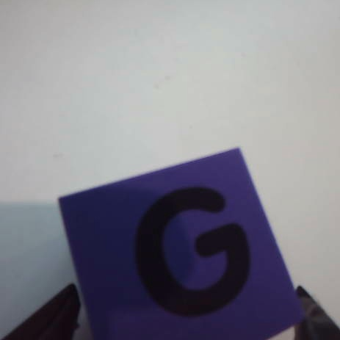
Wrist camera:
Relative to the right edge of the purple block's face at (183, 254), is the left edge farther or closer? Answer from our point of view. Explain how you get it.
Normal (right, down, forward): (0.14, -0.27, -0.95)
Result: Closer.
